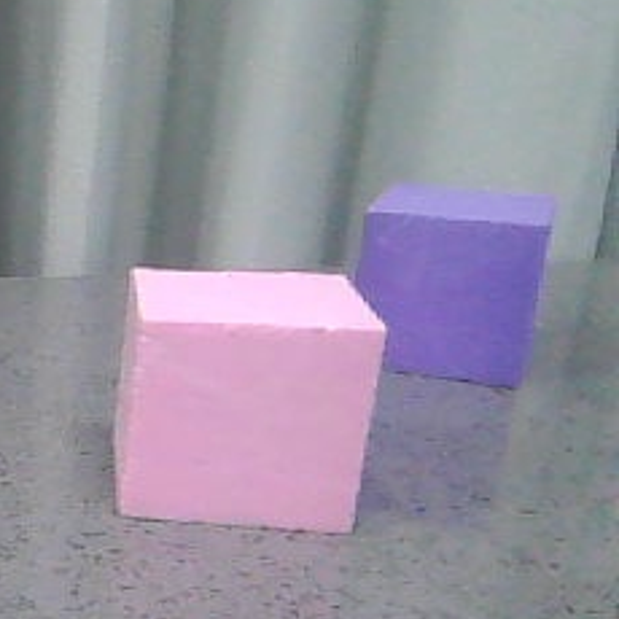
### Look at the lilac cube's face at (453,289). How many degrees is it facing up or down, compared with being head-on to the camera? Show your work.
Normal (right, down, forward): x=-0.19, y=0.23, z=-0.95
Result: down by 13 degrees

